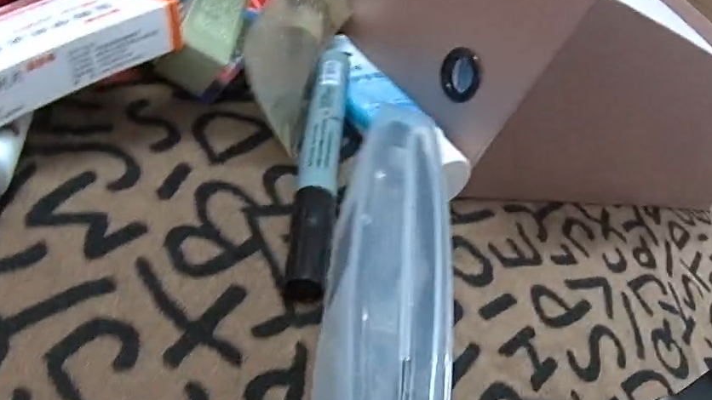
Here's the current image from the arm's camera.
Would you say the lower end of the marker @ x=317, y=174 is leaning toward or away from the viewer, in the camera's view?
toward

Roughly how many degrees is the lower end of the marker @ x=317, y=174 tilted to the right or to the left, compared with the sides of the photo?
7 degrees left

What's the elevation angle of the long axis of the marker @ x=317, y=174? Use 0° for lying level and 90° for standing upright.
9 degrees

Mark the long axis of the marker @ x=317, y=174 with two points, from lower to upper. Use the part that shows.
x=302, y=300 and x=335, y=47

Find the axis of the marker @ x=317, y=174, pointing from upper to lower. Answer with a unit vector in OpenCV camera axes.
x=-0.05, y=0.72, z=-0.69

